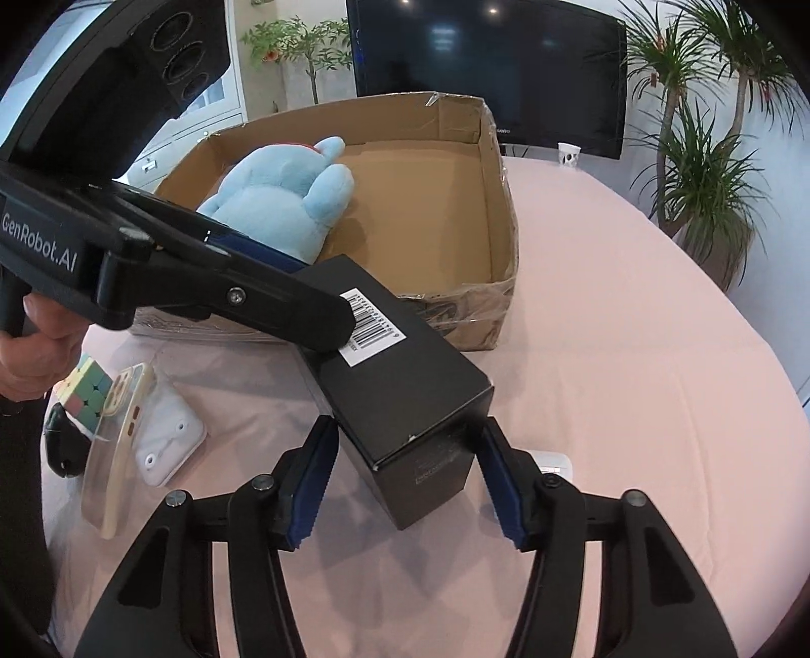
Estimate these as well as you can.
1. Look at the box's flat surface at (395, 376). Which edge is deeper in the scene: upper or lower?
Upper.
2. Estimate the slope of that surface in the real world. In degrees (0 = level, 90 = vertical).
4 degrees.
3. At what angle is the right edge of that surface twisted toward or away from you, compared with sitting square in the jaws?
5 degrees toward.
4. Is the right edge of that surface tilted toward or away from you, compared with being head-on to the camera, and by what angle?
7 degrees toward.
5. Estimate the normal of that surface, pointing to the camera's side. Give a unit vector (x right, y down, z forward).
x=-0.08, y=-0.67, z=-0.74
